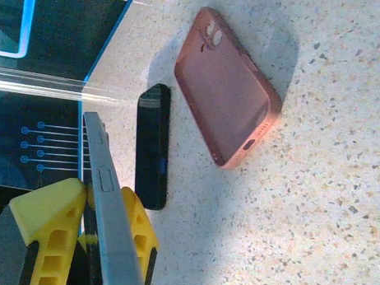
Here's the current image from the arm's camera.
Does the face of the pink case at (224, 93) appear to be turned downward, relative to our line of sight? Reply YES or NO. NO
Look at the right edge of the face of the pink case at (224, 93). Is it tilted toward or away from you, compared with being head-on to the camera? toward
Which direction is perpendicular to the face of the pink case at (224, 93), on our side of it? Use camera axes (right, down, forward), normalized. (-0.84, -0.11, -0.54)
